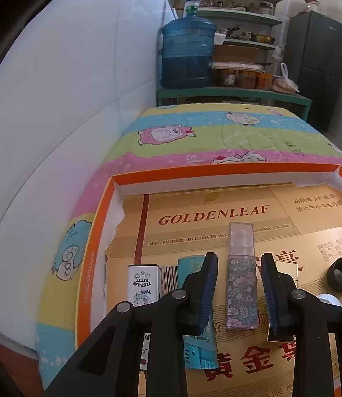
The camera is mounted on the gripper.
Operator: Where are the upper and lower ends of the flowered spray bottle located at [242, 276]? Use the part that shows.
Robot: [240, 222] and [243, 329]
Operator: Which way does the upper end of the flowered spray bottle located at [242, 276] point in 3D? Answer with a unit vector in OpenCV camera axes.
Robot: [0.23, -0.72, 0.66]
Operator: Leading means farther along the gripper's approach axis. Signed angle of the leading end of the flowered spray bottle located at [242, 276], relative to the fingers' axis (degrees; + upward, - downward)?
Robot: 34
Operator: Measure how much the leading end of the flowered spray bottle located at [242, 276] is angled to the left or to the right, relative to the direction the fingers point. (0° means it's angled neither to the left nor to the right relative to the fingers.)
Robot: 1° left
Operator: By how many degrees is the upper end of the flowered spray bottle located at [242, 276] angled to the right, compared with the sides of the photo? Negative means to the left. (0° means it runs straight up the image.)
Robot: -2
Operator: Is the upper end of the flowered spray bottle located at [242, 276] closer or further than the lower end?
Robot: further
